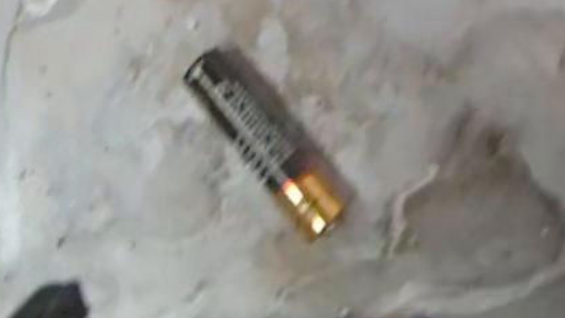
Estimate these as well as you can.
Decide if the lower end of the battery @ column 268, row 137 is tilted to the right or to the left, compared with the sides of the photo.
right
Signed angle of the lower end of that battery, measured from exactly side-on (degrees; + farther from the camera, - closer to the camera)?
-7
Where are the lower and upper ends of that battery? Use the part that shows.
column 333, row 224 and column 205, row 52
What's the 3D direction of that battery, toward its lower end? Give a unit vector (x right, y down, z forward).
[0.64, 0.76, -0.11]
